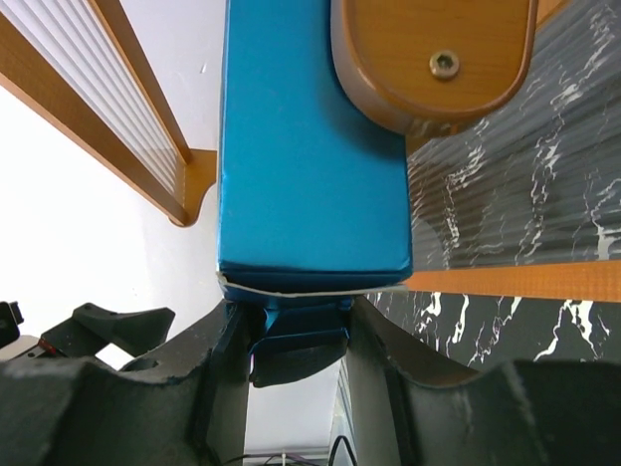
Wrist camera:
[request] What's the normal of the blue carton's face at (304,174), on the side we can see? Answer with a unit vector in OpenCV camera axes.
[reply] (0.16, -0.12, -0.98)
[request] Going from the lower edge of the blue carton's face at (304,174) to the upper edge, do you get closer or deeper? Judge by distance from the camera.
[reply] deeper
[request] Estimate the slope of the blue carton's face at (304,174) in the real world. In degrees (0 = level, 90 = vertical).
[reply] 89 degrees
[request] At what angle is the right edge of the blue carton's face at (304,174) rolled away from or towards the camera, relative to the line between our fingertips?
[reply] 9 degrees away
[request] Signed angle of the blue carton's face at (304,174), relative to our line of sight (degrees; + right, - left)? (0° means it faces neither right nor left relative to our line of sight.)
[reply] 9
